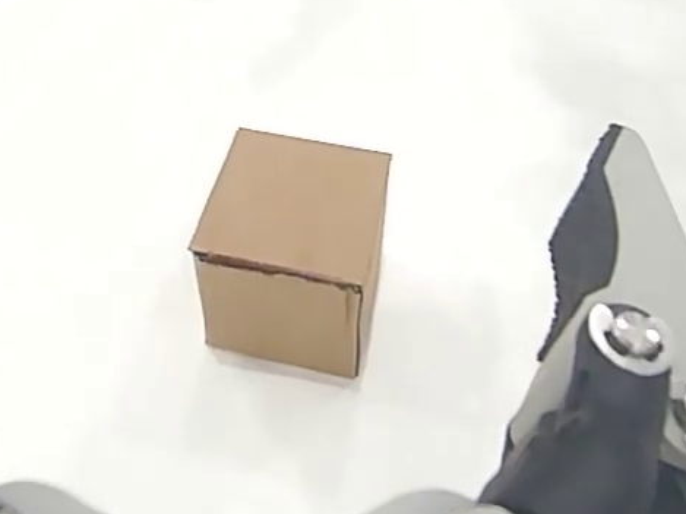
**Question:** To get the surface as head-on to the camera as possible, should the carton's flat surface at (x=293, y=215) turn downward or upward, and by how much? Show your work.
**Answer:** Normal (right, down, forward): [0.05, -0.56, -0.83]
Result: turn it 37° downward

